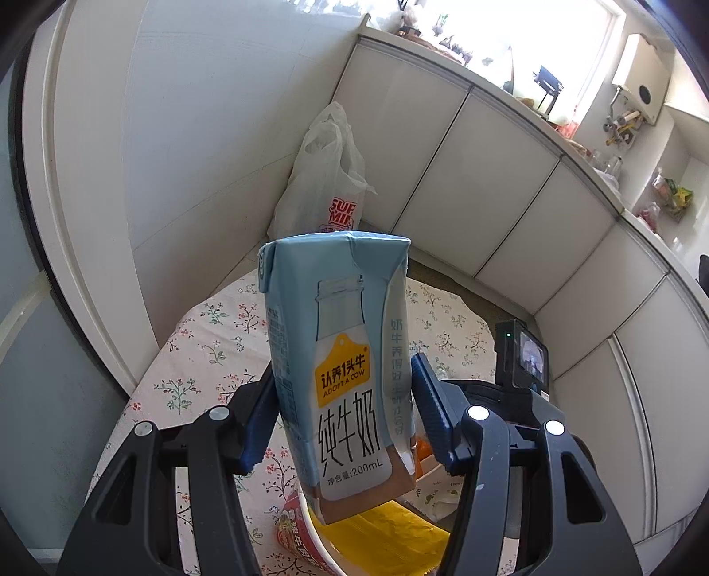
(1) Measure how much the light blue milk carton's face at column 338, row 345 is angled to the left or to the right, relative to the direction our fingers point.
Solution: 29 degrees to the right
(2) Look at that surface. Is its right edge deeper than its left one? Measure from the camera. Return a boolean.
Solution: true
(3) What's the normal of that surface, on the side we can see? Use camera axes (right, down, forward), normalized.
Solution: (0.50, 0.06, -0.86)
